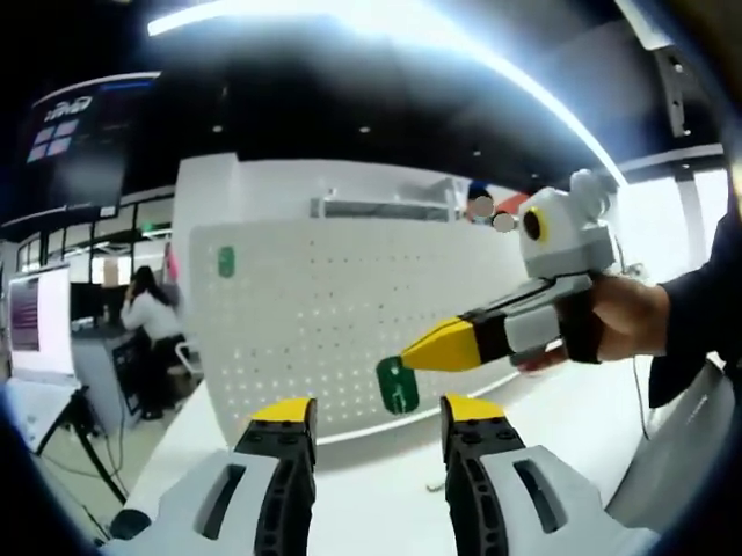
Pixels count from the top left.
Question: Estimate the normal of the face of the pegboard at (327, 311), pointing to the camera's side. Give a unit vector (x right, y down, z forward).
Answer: [0.35, -0.02, -0.94]

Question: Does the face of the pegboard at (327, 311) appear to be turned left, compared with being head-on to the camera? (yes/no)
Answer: no

